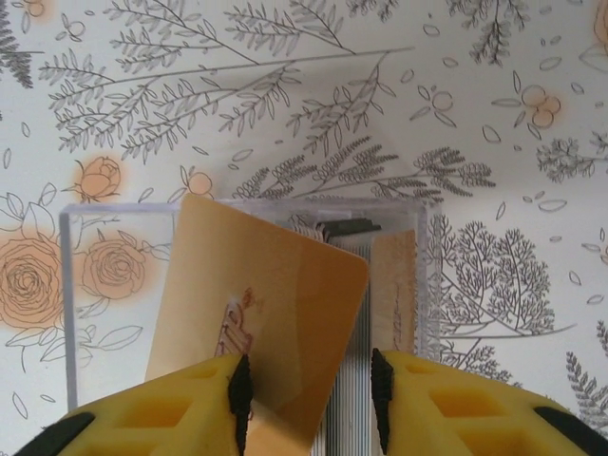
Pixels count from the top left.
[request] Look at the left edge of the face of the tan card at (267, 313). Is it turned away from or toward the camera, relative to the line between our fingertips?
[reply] Away.
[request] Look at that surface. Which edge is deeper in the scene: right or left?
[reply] Left.
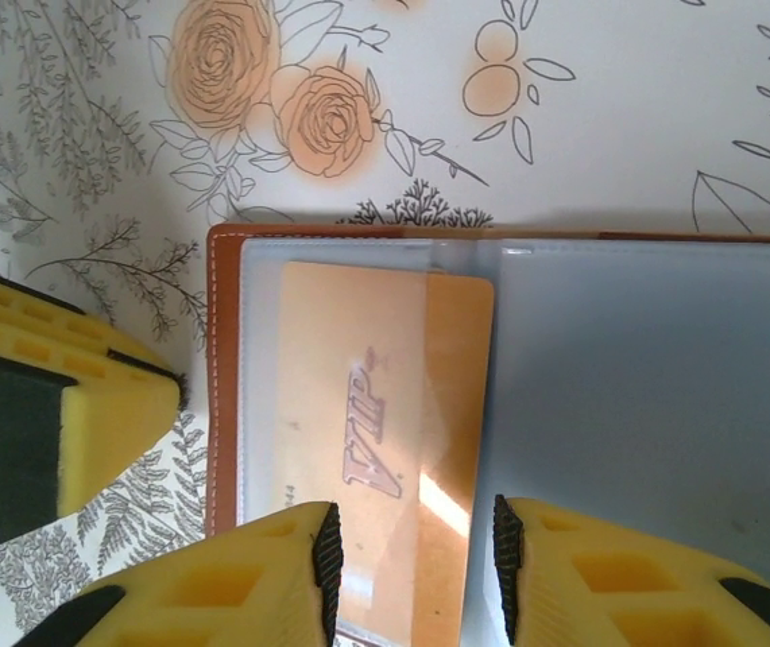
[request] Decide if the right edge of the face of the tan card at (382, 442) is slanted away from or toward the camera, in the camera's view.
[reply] Toward.
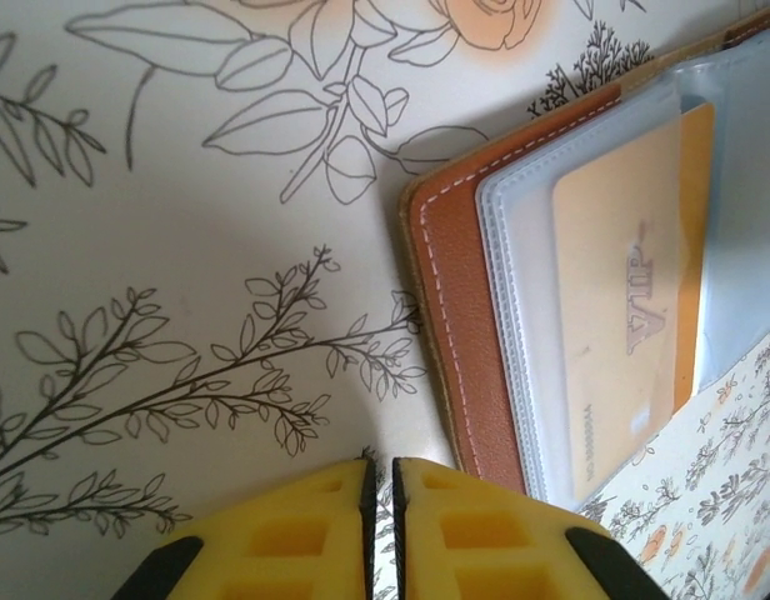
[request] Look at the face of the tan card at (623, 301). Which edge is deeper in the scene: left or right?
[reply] Right.
